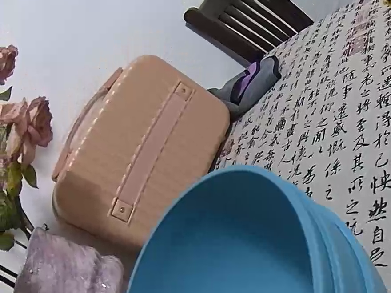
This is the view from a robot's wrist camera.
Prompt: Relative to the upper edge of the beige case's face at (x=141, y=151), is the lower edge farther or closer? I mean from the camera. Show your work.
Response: Normal (right, down, forward): x=0.45, y=-0.30, z=-0.84
Result: Closer

